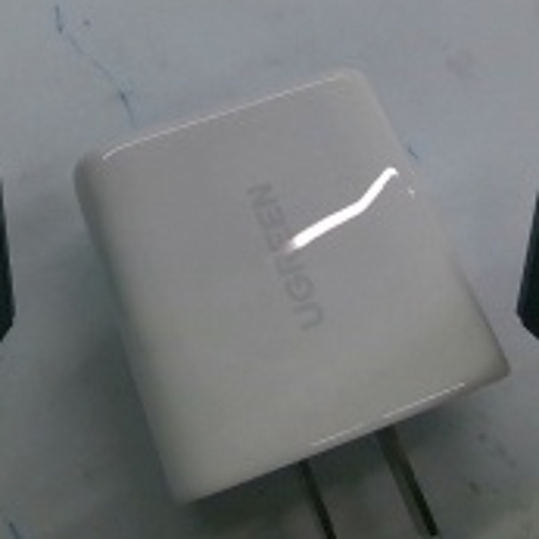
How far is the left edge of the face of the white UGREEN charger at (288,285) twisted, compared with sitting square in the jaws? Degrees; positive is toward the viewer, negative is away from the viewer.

1

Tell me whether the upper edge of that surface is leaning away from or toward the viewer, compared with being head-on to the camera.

Away

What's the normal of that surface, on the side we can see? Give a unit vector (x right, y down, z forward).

x=0.10, y=-0.22, z=-0.97

